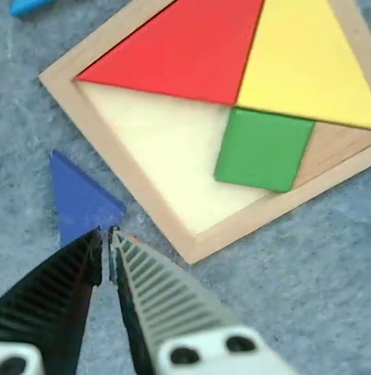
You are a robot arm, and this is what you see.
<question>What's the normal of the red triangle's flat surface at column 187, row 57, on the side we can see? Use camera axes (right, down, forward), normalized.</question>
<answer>[0.14, 0.37, -0.92]</answer>
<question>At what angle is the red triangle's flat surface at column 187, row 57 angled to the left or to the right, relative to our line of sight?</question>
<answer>8 deg to the right</answer>
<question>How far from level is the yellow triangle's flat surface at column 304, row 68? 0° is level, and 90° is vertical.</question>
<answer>1 deg</answer>
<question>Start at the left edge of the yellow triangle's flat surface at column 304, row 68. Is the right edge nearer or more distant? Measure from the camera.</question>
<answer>More distant</answer>
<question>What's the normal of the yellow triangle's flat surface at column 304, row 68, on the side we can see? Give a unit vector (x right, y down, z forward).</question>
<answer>[0.15, 0.37, -0.92]</answer>
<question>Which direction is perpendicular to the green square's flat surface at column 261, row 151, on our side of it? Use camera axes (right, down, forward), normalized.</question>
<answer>[0.12, 0.38, -0.92]</answer>
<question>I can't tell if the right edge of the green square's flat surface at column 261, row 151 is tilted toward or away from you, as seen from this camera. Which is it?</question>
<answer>Away from me</answer>
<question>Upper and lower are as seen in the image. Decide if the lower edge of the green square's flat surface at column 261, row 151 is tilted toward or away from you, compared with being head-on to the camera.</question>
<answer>Away from me</answer>
